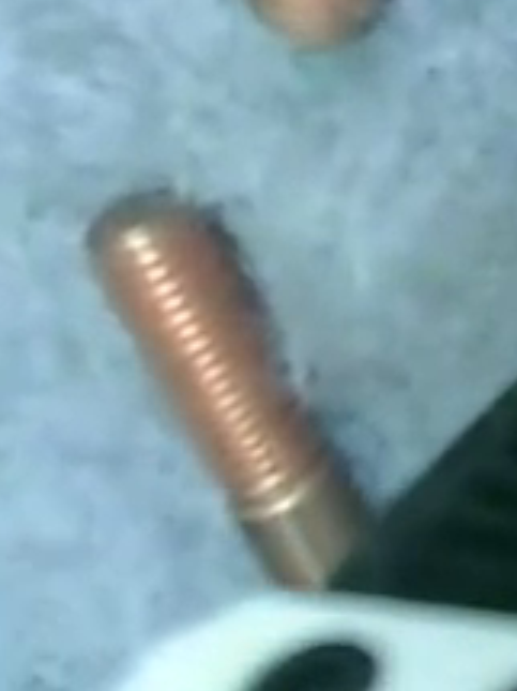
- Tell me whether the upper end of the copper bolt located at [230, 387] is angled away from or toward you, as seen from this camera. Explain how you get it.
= Ends: upper [129, 196]; lower [332, 579]
Axis, lower to upper (right, down, forward): (-0.41, -0.79, -0.46)
Result: toward
